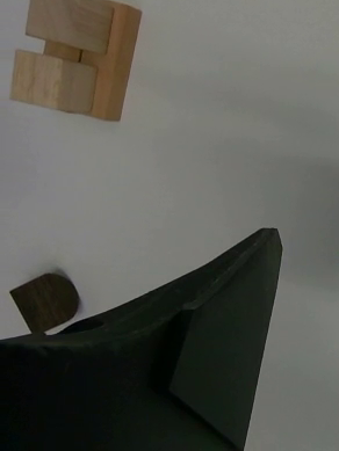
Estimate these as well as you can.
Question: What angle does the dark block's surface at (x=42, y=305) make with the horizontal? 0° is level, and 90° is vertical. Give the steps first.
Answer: Normal (right, down, forward): [-0.49, 0.19, -0.85]
Up: [-0.48, 0.18, -0.86]
Result: 1°

